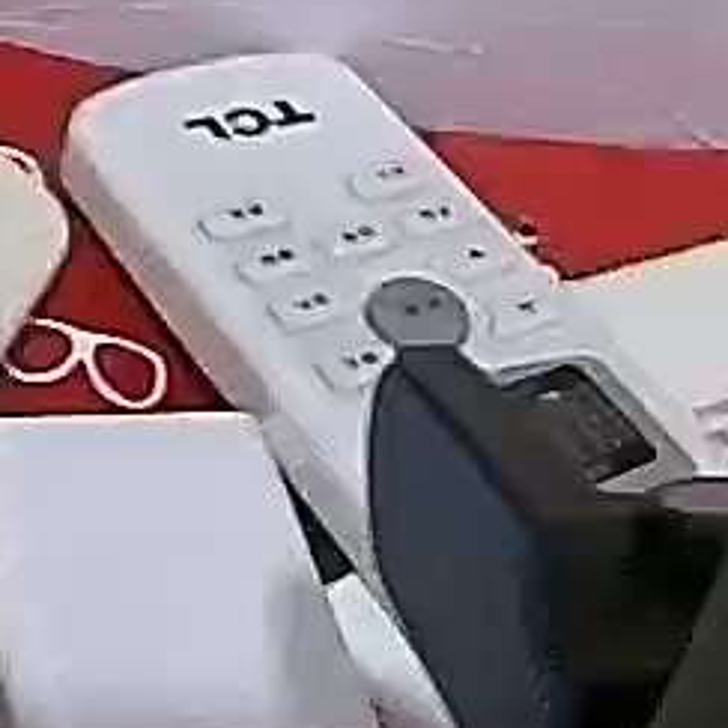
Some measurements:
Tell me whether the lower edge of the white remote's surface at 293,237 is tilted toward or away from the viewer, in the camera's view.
Toward the viewer.
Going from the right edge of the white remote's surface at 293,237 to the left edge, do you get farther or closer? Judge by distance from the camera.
Closer.
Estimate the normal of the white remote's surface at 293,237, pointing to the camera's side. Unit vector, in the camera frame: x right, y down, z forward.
[0.19, -0.72, -0.67]
